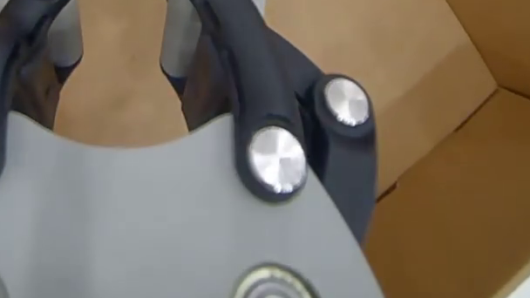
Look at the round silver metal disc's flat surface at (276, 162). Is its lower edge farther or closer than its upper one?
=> Closer.
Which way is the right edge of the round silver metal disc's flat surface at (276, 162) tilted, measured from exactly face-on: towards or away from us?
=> Away from us.
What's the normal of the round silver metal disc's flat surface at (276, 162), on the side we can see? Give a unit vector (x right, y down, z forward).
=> (0.28, -0.35, -0.89)
